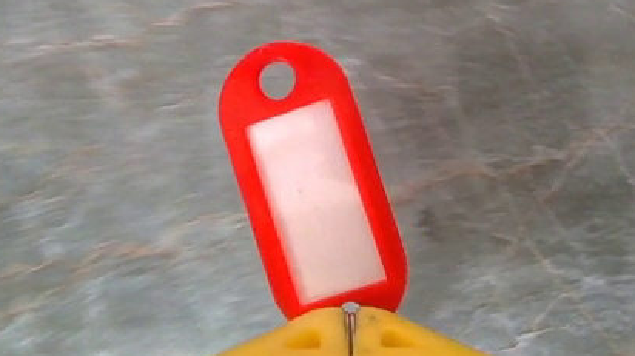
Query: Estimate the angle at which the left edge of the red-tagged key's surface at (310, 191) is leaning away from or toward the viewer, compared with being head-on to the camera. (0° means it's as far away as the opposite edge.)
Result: away by 6 degrees
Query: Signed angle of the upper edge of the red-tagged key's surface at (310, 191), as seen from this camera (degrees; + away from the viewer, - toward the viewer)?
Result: -3
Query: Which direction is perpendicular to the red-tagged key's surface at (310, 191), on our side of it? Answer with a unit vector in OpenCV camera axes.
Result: x=-0.09, y=0.03, z=-1.00
